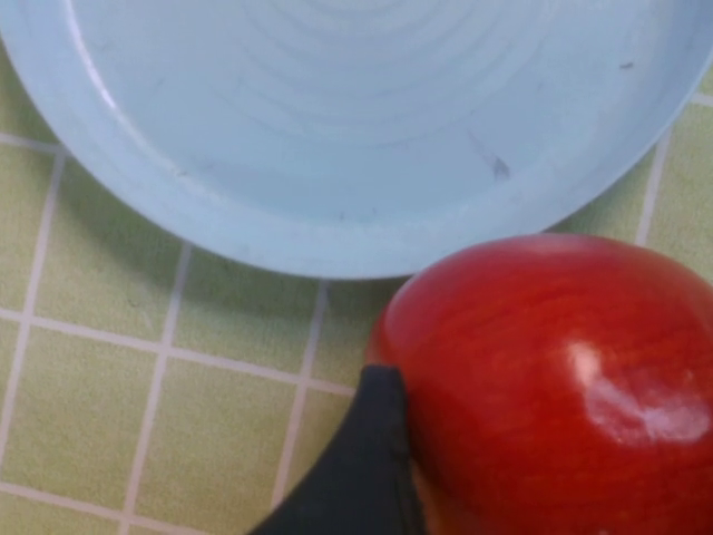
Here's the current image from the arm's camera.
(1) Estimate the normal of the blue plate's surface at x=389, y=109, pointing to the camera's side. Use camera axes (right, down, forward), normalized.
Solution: (-0.06, -0.02, -1.00)
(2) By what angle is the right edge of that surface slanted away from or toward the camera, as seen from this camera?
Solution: toward by 1°
